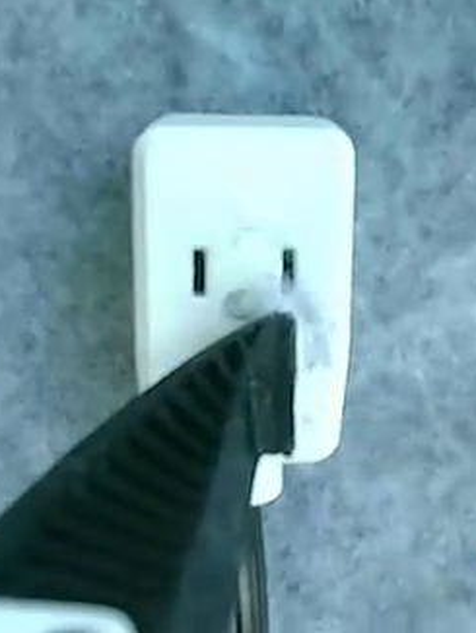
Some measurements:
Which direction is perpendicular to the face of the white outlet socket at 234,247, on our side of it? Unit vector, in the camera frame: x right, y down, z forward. (-0.03, 0.36, -0.93)
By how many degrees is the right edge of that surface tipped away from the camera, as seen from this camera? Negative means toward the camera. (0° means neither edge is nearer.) -2
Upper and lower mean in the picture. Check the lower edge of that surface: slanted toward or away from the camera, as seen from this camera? Away.
